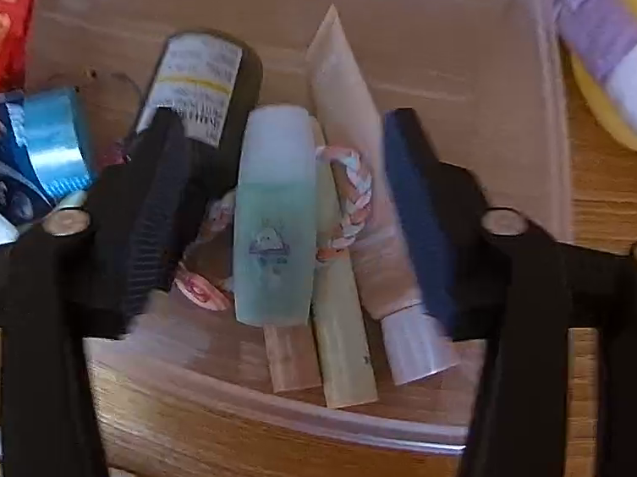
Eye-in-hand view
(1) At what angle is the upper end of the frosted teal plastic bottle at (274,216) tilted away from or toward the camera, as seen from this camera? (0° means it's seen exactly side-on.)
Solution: away by 17 deg
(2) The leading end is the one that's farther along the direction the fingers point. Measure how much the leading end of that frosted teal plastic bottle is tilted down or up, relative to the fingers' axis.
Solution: up by 34 deg
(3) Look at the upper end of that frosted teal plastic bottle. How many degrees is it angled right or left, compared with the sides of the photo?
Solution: right by 3 deg
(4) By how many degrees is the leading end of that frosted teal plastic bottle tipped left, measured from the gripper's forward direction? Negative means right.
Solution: -3
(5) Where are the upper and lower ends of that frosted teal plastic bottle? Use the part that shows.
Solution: (279,105) and (269,326)
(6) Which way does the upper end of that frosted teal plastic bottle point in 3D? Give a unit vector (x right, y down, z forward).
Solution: x=0.01, y=-0.97, z=0.24
